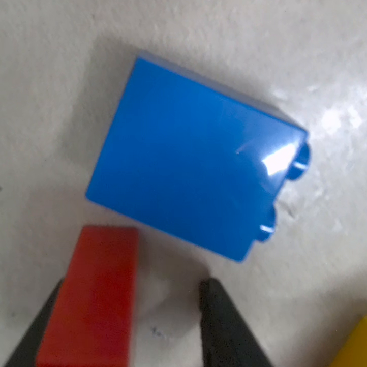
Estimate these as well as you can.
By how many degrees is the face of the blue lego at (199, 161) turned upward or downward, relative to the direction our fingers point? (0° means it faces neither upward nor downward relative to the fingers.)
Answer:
Up by 13°
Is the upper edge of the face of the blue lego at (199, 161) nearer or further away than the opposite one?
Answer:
Nearer
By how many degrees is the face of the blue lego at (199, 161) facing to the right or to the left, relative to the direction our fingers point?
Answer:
Left by 4°
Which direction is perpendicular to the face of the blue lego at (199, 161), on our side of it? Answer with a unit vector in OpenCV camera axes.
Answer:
[0.05, 0.43, -0.90]
